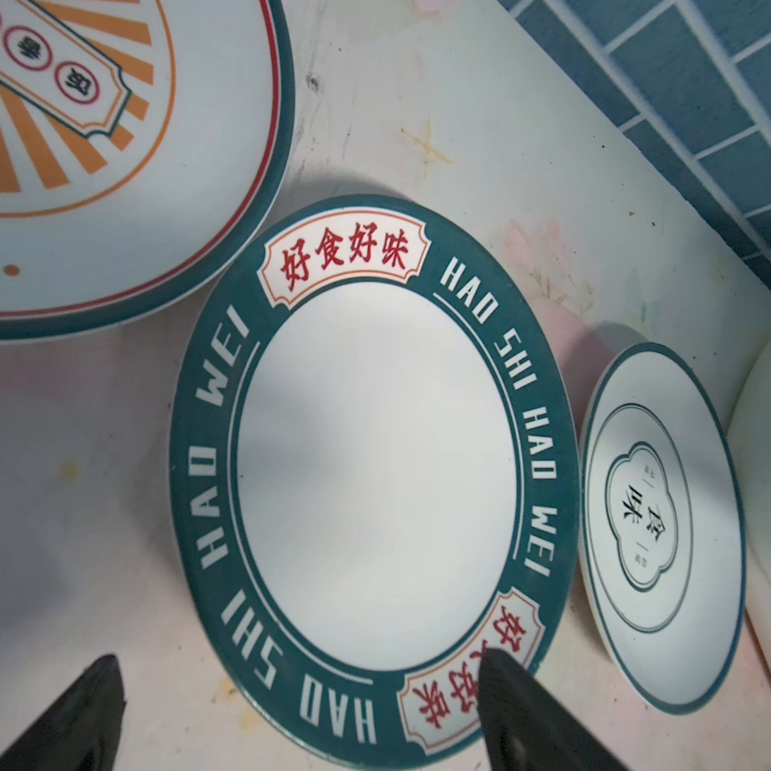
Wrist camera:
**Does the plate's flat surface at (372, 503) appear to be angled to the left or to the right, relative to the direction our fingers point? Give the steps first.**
Normal (right, down, forward): (0.63, -0.17, -0.76)
Fingers: (-0.17, -0.41, 0.90)
Result: To the right

